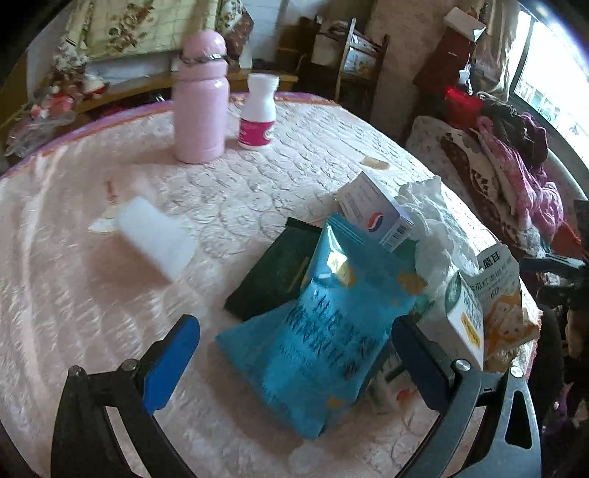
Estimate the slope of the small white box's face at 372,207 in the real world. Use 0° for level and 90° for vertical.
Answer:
71°
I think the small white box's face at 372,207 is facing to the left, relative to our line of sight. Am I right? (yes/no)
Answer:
yes
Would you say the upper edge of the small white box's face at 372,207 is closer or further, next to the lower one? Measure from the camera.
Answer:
further
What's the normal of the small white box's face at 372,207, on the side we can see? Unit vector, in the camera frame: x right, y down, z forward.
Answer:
[-0.86, -0.37, -0.35]
